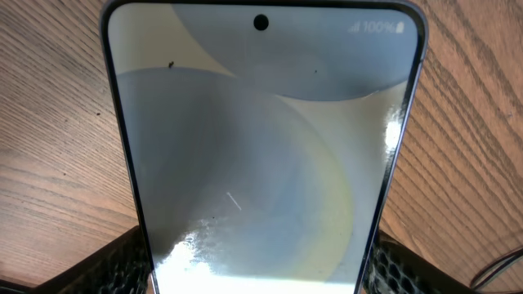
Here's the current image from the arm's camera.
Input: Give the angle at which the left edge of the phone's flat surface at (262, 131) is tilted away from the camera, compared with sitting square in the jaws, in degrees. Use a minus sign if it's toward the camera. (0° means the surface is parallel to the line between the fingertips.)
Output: 3
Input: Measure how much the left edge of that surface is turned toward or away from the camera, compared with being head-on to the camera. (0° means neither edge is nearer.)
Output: Away by 3 degrees
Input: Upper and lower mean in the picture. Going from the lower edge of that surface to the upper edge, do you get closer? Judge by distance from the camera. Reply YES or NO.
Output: YES
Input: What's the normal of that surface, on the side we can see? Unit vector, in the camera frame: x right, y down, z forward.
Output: [-0.05, 0.39, -0.92]
